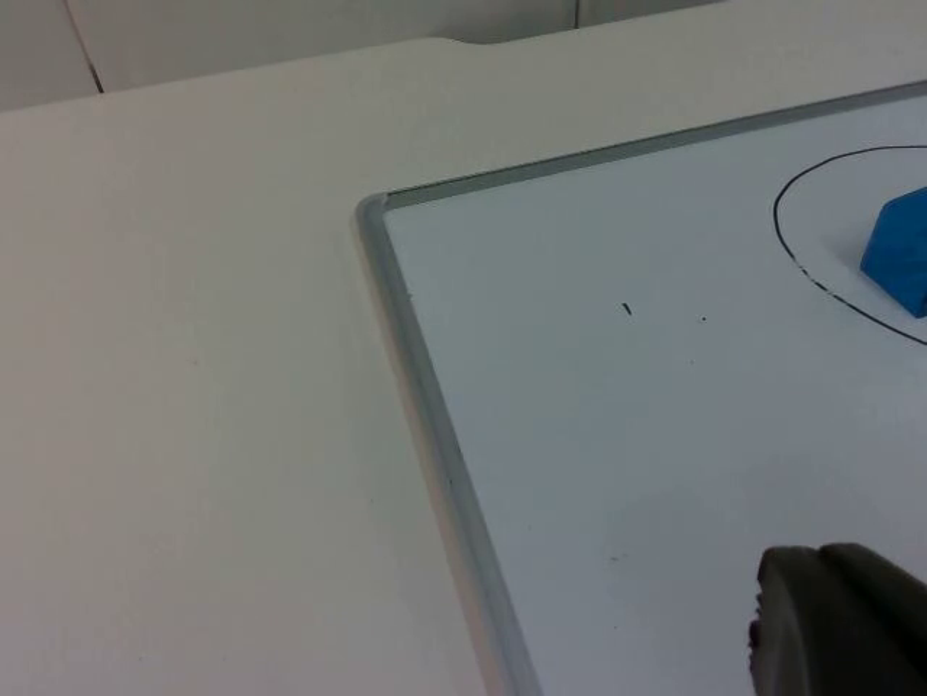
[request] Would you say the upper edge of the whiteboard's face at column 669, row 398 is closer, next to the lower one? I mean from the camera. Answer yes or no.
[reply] No.
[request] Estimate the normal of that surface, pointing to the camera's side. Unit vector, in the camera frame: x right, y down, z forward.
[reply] [-0.04, -0.67, -0.74]
